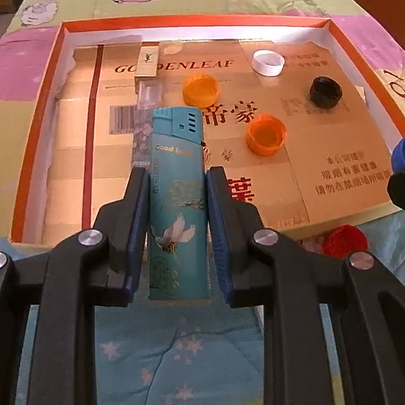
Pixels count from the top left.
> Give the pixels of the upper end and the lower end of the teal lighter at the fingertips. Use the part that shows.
x=175, y=106 and x=180, y=300
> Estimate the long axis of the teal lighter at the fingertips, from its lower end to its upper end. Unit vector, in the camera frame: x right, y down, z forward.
[-0.05, -0.97, 0.25]
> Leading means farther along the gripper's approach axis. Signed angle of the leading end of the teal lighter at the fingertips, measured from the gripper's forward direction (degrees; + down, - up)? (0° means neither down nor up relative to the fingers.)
-41
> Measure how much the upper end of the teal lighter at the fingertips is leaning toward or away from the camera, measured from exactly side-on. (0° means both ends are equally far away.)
away from the camera by 16°
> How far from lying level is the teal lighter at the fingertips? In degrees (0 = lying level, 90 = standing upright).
13°
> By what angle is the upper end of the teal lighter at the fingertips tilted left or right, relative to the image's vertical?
left by 1°
